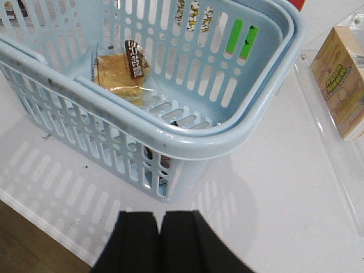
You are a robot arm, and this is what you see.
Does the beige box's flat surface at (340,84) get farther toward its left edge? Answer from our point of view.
Yes.
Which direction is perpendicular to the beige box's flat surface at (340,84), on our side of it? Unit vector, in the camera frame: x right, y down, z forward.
[-0.98, -0.01, -0.17]
